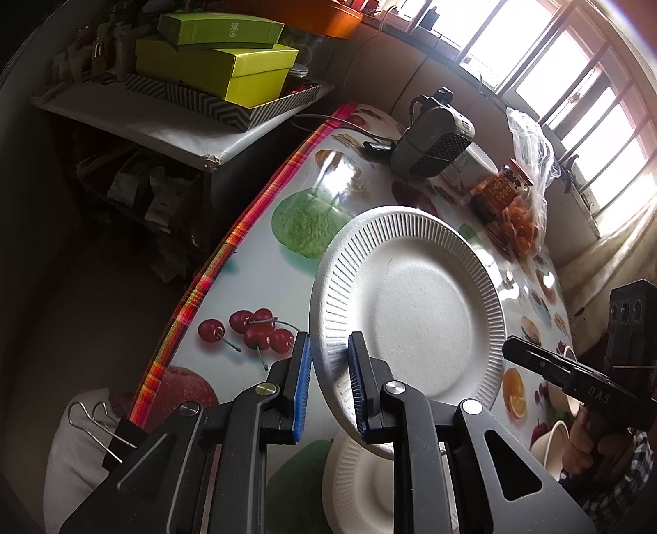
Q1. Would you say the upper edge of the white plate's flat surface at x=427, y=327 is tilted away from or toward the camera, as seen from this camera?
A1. away from the camera

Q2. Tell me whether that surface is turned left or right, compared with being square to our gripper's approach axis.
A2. right

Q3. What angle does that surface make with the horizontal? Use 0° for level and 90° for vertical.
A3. 8 deg

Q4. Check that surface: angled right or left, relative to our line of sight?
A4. right

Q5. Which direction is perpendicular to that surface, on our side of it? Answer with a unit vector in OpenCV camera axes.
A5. (0.34, -0.38, -0.86)

